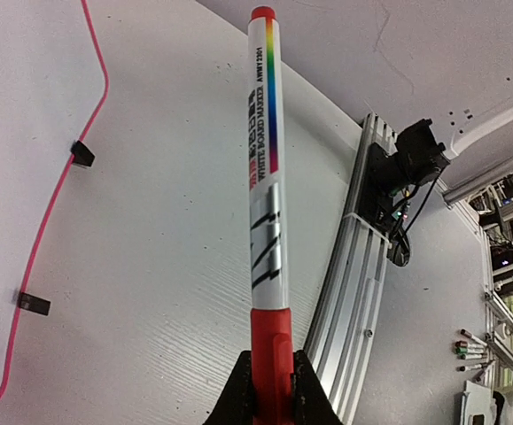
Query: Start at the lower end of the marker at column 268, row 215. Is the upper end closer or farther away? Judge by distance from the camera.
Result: farther away
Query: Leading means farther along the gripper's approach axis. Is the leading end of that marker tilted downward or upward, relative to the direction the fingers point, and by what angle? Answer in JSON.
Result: {"direction": "up", "degrees": 51}
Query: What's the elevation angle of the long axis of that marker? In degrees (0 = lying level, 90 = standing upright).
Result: 12°
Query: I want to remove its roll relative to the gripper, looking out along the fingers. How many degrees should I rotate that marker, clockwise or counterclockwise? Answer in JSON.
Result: {"turn": "CW", "degrees": 2}
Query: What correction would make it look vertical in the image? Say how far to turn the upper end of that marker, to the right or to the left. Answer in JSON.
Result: {"turn": "right", "degrees": 2}
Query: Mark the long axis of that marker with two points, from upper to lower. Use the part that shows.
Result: column 263, row 6 and column 275, row 424
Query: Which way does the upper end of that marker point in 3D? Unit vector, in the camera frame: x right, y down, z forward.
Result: (-0.02, -0.98, 0.22)
